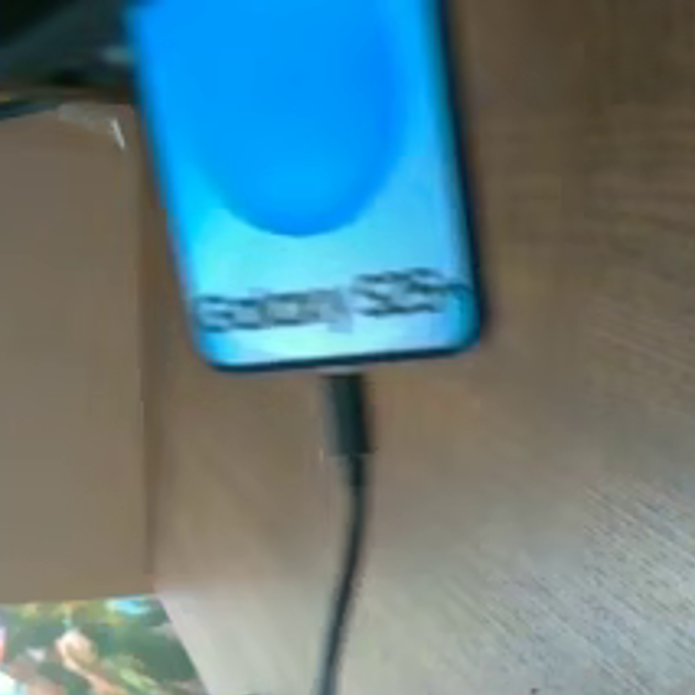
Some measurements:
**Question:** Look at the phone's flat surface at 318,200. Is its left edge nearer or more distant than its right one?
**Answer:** More distant

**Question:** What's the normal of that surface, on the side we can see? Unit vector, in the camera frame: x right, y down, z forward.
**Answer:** (-0.54, 0.14, -0.83)

